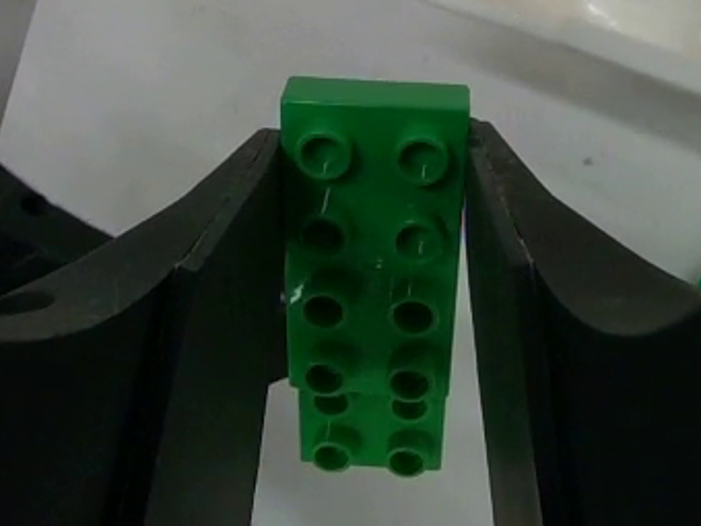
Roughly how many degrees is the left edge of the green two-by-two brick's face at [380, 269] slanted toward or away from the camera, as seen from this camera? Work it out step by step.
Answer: Normal (right, down, forward): x=-0.09, y=0.57, z=-0.82
Result: 4 degrees away from the camera.
